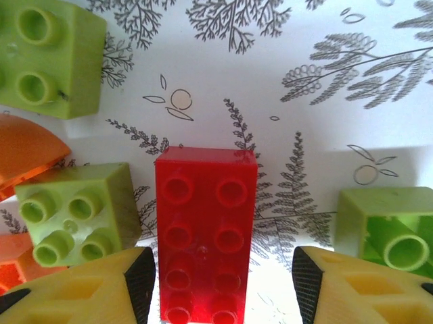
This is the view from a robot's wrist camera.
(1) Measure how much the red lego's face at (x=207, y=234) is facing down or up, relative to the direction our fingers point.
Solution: 9 degrees up
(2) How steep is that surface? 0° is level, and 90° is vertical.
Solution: 1 degree
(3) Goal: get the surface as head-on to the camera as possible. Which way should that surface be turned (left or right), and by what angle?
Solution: turn it 4 degrees right
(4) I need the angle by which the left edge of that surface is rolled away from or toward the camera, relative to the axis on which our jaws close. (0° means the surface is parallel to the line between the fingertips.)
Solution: 1 degree away from the camera
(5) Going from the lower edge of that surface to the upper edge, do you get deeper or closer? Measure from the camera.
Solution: closer
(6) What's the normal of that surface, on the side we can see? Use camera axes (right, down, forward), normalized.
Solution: x=-0.03, y=0.29, z=-0.96
